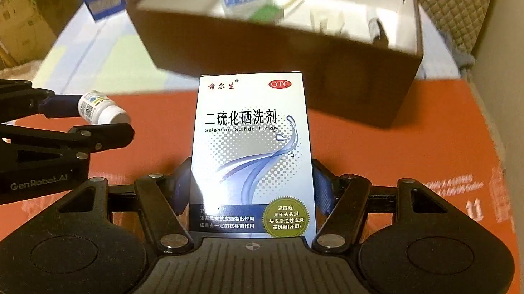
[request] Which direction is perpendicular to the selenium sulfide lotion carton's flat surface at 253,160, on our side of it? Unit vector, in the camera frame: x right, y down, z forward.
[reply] x=-0.06, y=-0.35, z=-0.93
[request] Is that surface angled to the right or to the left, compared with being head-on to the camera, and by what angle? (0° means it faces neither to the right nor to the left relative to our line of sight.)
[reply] Left by 5 deg
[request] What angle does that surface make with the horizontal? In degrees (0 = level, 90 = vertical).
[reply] 6 deg
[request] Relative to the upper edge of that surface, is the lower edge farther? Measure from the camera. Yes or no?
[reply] No
